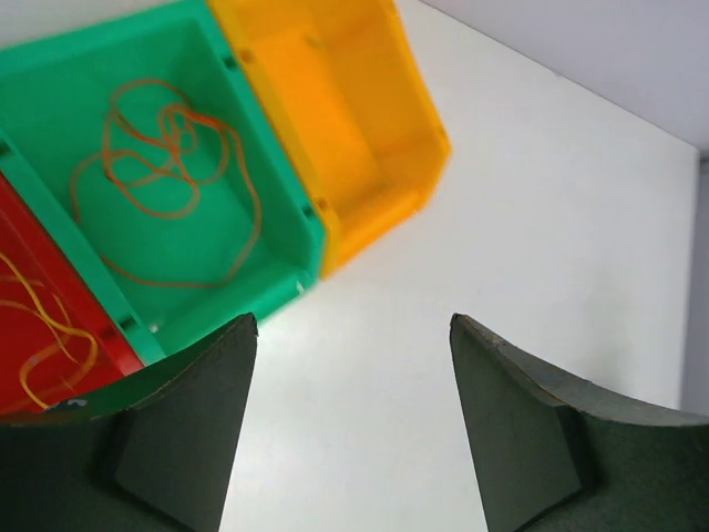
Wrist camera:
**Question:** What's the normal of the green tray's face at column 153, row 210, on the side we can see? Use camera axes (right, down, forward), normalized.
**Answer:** (0.52, 0.03, -0.85)

